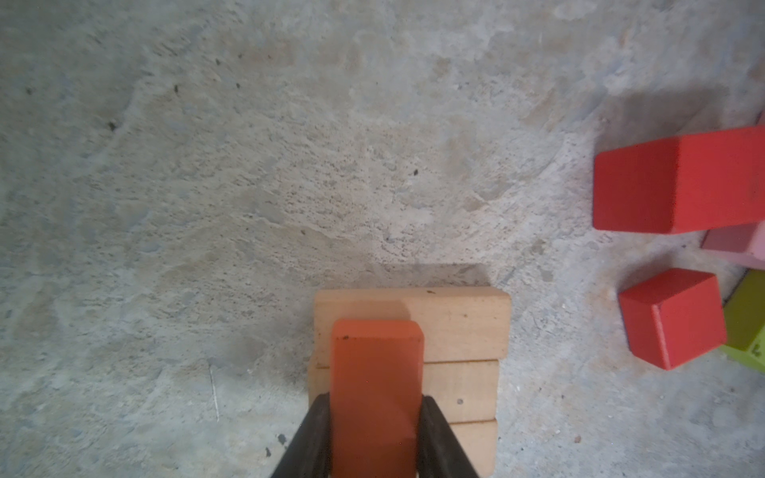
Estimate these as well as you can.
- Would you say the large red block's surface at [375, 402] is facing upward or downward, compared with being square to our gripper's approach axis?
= upward
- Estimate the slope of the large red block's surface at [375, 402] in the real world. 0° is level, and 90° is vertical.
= 7°
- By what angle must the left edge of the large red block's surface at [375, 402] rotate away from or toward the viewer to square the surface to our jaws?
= 0°
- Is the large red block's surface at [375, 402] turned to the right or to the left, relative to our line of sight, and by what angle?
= 2° to the right
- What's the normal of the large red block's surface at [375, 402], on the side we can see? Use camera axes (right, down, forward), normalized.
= [0.05, 0.01, -1.00]
